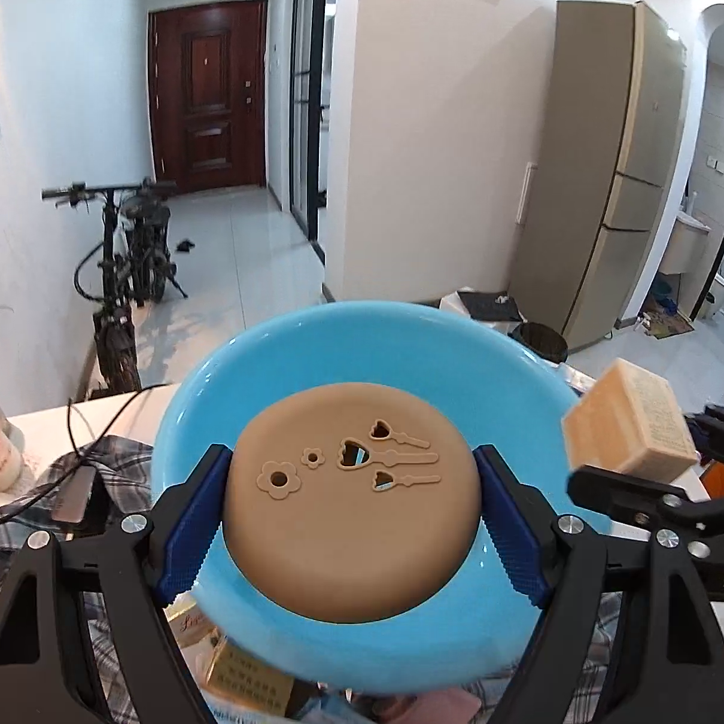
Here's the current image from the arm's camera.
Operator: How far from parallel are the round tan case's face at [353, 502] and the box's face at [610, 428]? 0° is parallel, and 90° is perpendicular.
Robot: 74 degrees
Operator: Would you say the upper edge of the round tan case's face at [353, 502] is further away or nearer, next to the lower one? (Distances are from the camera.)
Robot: further away
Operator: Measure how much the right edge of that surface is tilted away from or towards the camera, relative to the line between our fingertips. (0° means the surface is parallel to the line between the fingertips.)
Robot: 2 degrees towards
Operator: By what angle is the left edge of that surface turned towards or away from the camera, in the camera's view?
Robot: 2 degrees away
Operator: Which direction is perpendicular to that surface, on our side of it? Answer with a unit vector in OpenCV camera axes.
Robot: [-0.01, -0.70, -0.71]
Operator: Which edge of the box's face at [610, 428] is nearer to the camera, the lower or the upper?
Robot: lower
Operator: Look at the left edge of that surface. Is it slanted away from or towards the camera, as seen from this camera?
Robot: away
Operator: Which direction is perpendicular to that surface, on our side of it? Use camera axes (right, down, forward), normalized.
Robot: [-0.95, -0.30, -0.07]
